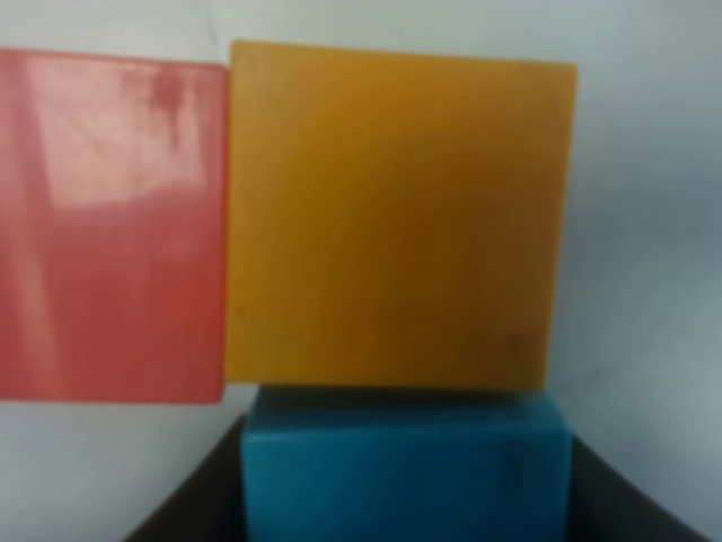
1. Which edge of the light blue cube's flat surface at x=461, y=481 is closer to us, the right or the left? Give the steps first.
Normal (right, down, forward): (0.11, 0.13, -0.99)
Result: left
